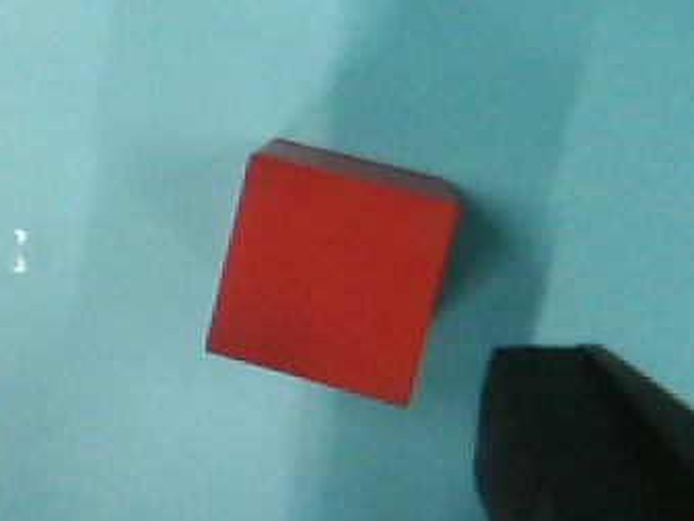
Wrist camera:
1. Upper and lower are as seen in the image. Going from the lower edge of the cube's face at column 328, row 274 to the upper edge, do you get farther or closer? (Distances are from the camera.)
closer
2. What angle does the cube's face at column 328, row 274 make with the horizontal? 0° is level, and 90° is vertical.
0°
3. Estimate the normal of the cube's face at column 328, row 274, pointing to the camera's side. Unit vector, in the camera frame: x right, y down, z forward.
[-0.01, 0.18, -0.98]
